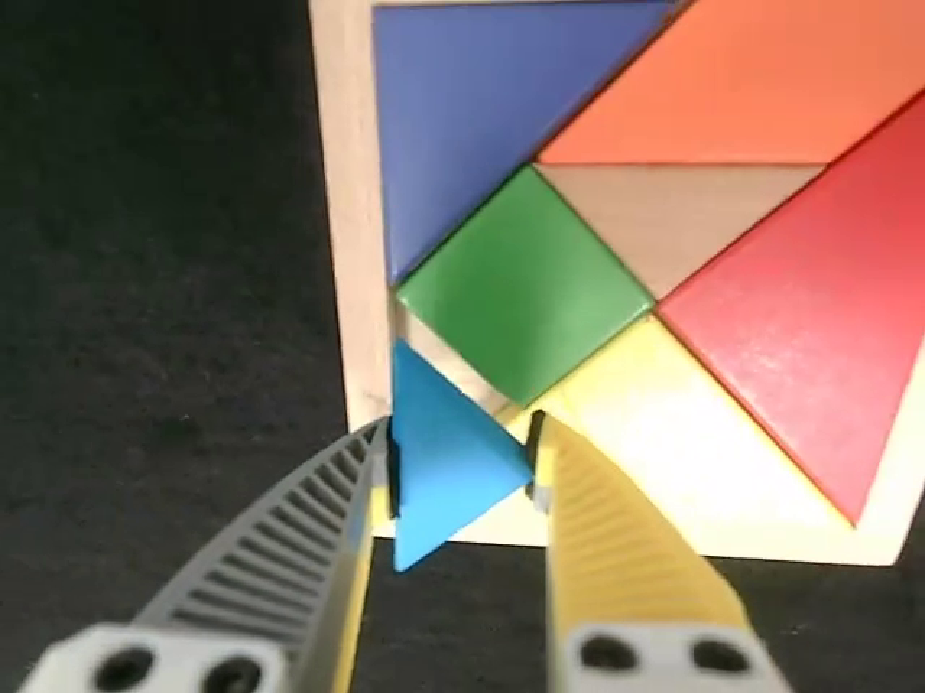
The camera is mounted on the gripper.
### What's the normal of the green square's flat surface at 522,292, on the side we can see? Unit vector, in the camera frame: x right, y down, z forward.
x=-0.11, y=0.42, z=-0.90

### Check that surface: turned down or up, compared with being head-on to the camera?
Down

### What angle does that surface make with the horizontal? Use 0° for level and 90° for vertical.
3°

